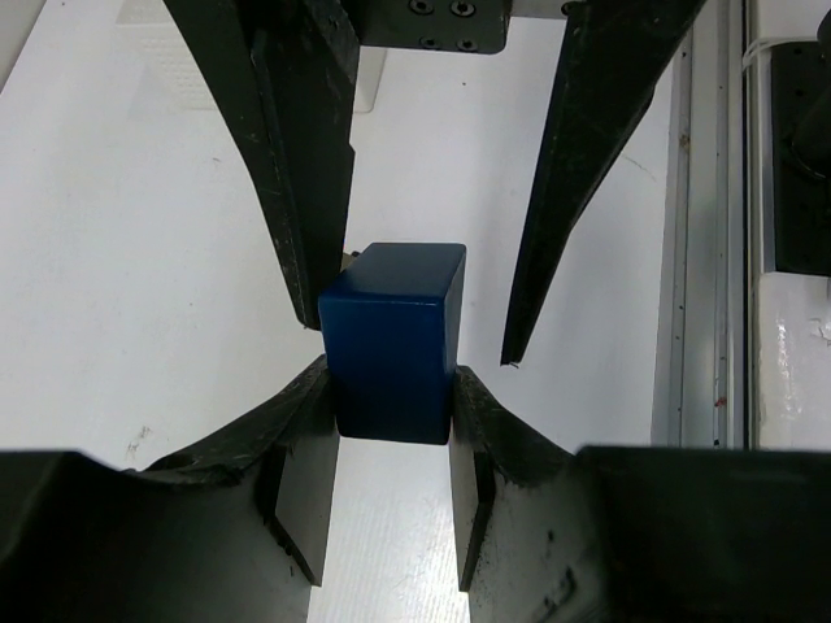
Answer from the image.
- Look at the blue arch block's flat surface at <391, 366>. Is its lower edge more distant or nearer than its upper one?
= more distant
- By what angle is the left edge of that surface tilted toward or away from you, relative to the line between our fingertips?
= away by 12°
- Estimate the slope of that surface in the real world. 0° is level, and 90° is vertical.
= 43°
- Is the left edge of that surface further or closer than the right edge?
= further
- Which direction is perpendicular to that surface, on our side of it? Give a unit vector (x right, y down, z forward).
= (-0.22, 0.42, -0.88)
